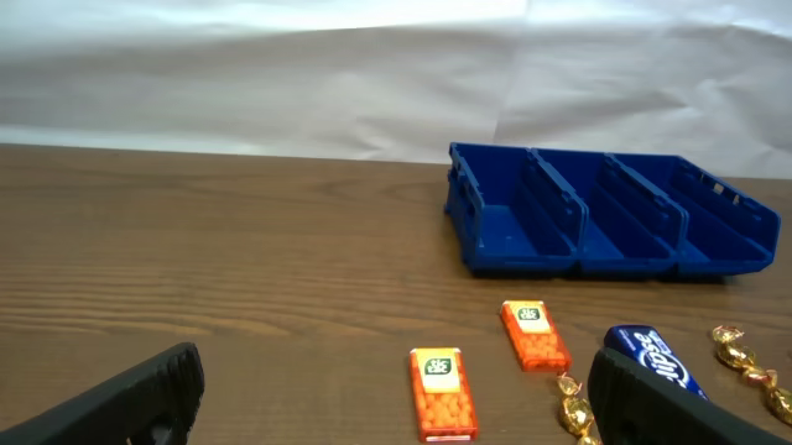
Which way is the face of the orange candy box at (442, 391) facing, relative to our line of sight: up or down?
up
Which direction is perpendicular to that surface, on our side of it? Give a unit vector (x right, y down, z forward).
(0.07, -0.82, -0.57)
